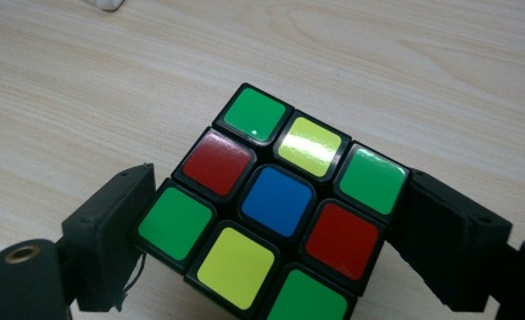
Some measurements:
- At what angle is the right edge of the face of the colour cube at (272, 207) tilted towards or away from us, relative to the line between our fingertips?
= 0 degrees
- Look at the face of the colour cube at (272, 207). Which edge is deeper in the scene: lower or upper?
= The upper edge
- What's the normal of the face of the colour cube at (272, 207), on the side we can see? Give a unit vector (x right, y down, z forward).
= x=0.08, y=-0.39, z=-0.92
